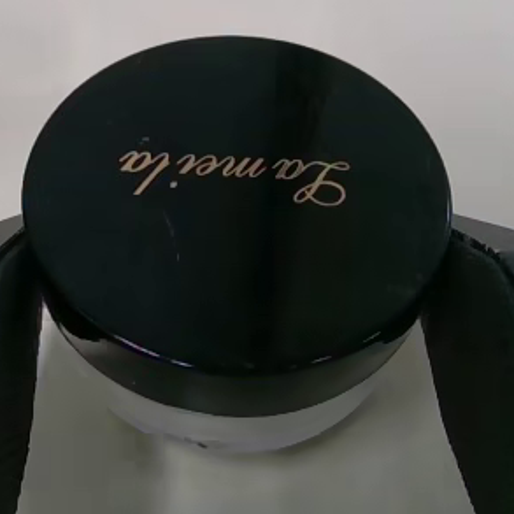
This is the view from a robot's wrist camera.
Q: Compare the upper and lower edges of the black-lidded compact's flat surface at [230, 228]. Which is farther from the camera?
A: Upper
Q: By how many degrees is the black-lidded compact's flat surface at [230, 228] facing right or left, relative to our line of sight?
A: 4° right
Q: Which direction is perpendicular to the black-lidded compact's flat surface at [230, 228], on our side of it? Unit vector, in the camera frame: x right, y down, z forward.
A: (0.09, -0.51, -0.85)
